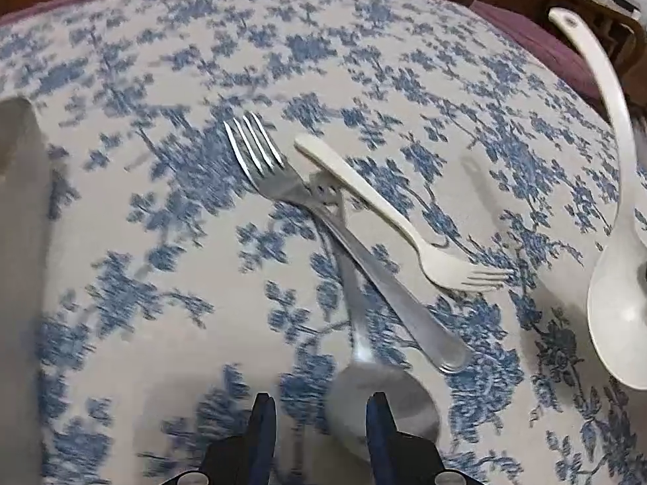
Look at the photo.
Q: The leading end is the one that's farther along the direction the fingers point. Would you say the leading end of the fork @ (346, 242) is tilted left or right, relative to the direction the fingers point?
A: Left.
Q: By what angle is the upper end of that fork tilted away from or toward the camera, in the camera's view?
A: Away from the camera by 27°.
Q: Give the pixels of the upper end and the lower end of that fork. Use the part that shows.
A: (222, 123) and (464, 367)
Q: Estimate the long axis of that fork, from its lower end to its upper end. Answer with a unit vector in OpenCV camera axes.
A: [-0.63, -0.65, 0.42]
